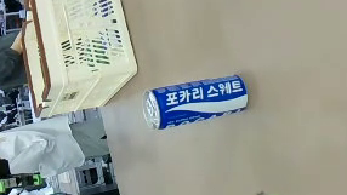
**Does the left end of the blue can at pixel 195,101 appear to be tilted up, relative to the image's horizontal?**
No

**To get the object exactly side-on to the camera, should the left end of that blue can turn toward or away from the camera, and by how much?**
Turn it away from the camera by 19°

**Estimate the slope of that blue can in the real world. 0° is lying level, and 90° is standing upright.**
82°

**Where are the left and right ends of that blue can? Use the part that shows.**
143,110 and 247,92

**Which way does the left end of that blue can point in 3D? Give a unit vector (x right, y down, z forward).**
[-0.95, 0.16, -0.28]

